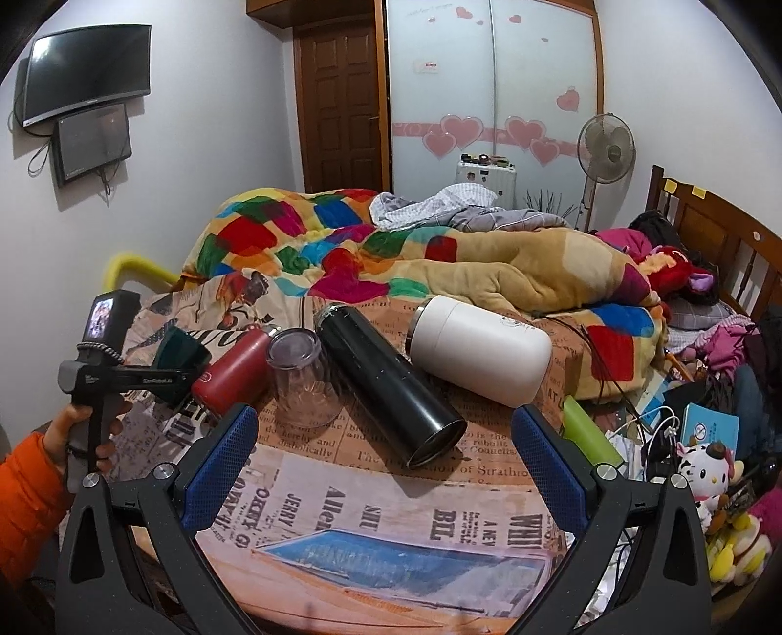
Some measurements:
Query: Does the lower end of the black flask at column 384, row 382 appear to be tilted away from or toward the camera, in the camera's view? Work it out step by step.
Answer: Ends: lower column 443, row 455; upper column 327, row 307
Axis, upper to lower (right, down, forward): [0.53, 0.53, -0.66]
Result: toward the camera
